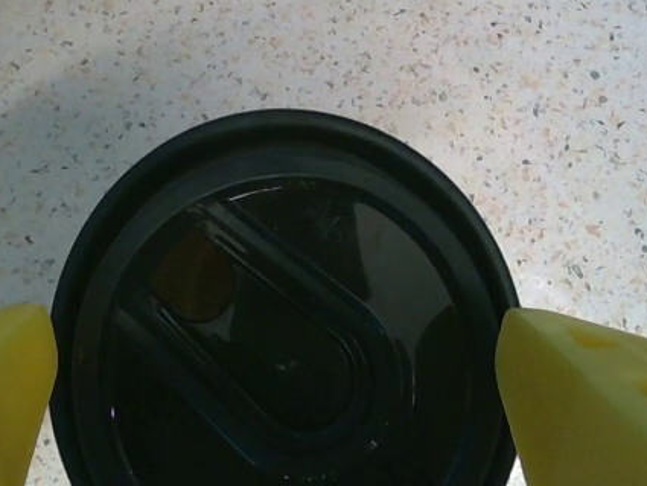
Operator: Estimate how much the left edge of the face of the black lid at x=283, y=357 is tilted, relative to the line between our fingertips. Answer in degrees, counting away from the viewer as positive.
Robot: 0
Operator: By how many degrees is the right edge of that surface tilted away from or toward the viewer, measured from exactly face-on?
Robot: 1 deg away from the viewer.
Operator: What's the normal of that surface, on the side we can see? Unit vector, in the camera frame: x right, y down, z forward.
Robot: (0.08, -0.02, -1.00)
